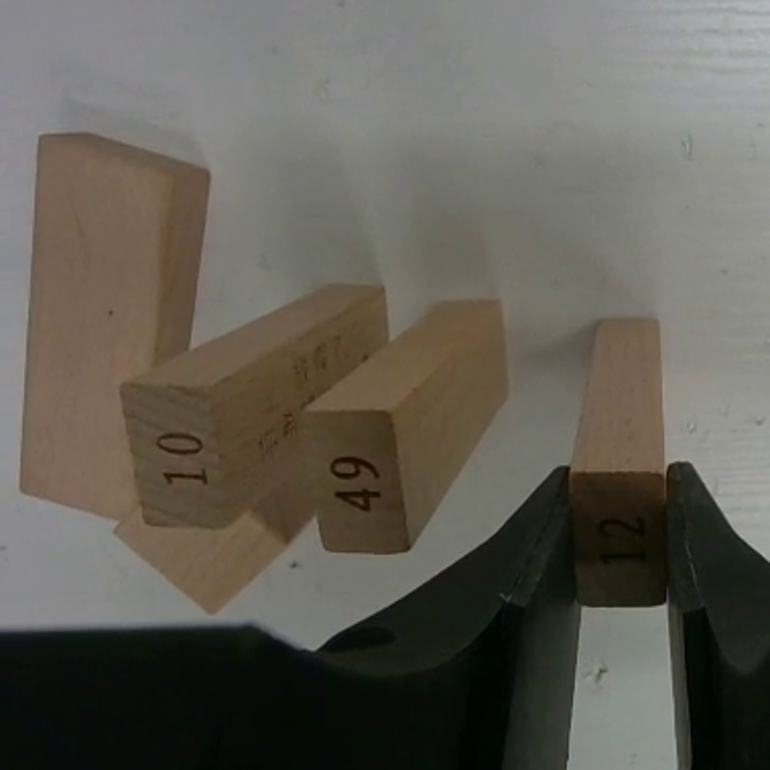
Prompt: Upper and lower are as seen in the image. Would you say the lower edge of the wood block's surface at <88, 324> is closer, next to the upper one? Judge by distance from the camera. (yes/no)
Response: No

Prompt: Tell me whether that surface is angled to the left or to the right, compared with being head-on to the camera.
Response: Left

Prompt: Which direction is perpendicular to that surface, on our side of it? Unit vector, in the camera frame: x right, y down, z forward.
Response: [-0.32, 0.32, -0.89]

